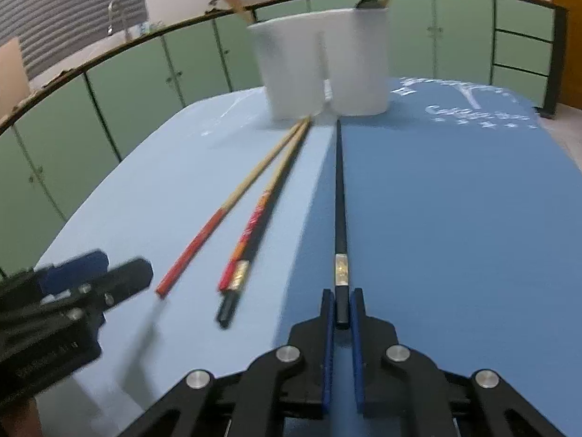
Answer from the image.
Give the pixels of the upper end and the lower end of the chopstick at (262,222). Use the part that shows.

(310,120) and (221,327)

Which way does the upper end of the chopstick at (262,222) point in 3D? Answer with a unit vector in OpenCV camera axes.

x=0.22, y=-0.66, z=0.72

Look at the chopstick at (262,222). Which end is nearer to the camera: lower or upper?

lower

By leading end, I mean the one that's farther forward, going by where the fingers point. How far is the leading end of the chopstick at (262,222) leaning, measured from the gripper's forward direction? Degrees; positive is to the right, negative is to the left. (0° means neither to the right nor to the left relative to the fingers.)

6

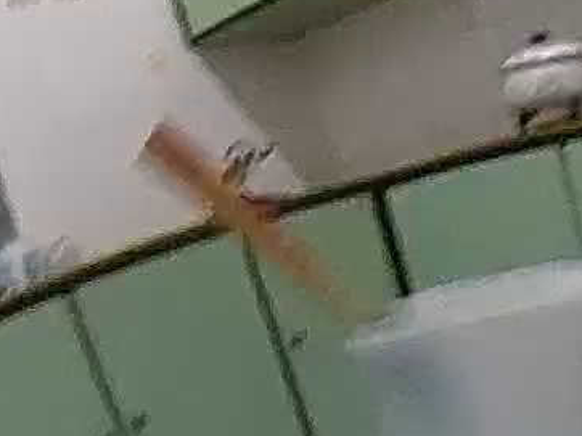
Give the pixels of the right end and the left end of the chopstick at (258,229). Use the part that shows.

(369,329) and (146,134)

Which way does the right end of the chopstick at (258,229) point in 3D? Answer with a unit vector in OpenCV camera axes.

x=0.70, y=0.70, z=0.15

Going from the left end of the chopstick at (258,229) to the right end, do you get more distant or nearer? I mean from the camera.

more distant

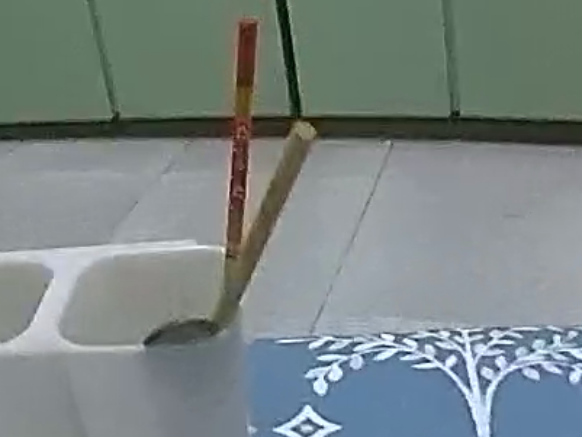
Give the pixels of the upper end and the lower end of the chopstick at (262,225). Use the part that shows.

(308,123) and (215,327)

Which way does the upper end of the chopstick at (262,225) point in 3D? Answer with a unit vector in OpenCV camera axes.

x=0.34, y=-0.71, z=-0.62

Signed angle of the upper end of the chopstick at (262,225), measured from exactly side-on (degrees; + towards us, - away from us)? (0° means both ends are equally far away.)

40

